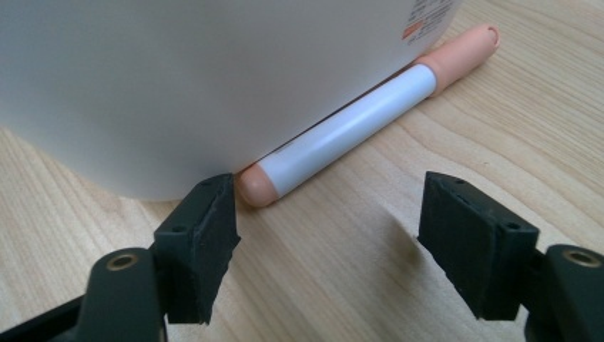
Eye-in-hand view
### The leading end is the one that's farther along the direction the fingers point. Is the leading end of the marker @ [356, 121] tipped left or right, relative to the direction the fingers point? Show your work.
Ends: right [498, 31]; left [241, 195]
Axis, left to right (right, down, forward): [0.81, -0.53, 0.25]
Fingers: [-0.01, -0.31, 0.95]
Result: Right.

